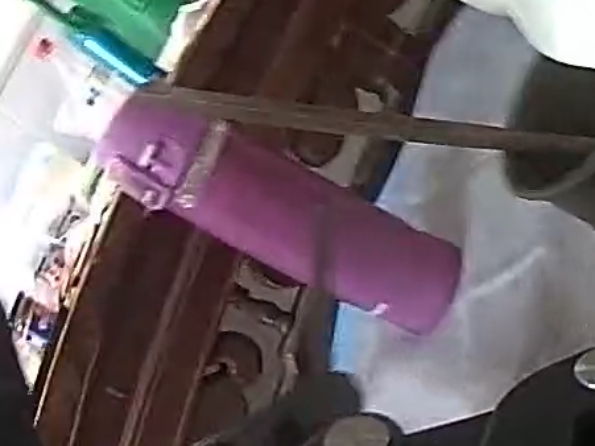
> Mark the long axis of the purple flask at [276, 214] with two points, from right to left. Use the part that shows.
[452, 297] and [109, 117]
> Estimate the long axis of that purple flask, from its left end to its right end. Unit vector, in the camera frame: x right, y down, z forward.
(0.89, 0.41, 0.21)
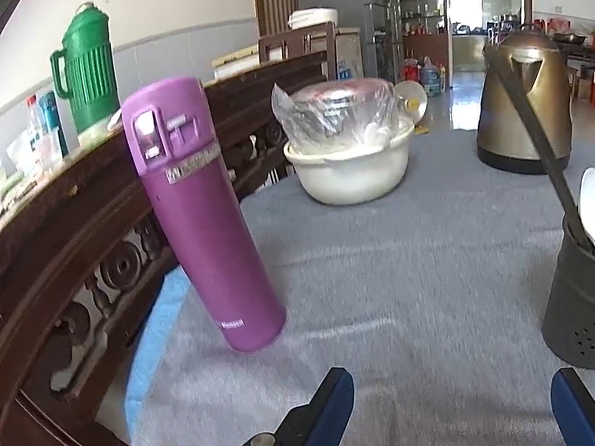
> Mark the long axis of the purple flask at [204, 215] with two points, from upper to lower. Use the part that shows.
[171, 76] and [262, 347]
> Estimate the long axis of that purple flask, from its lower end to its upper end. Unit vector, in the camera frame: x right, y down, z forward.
(-0.21, -0.86, -0.47)
